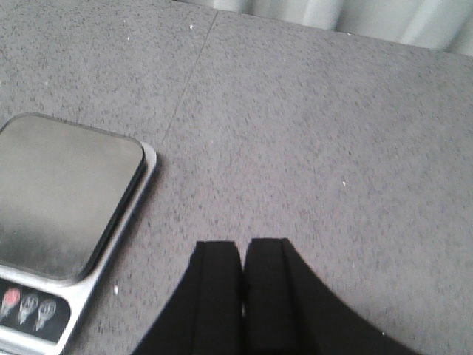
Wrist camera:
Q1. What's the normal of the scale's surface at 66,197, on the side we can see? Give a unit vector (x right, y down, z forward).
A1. x=0.08, y=-0.51, z=-0.85

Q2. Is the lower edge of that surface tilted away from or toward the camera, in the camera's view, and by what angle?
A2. 30 degrees toward the camera

